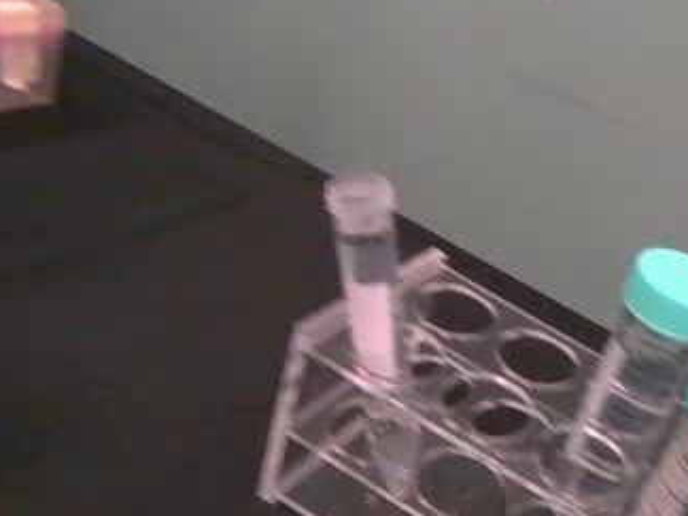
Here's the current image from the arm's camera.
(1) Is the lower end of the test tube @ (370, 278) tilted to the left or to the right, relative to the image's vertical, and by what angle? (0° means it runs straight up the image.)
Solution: 5° to the right
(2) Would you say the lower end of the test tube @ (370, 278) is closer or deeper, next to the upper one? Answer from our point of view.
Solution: Deeper
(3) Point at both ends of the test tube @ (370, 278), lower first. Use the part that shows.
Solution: (378, 383) and (361, 173)
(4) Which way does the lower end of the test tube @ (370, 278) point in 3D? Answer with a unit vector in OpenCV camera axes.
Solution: x=0.09, y=0.89, z=0.45
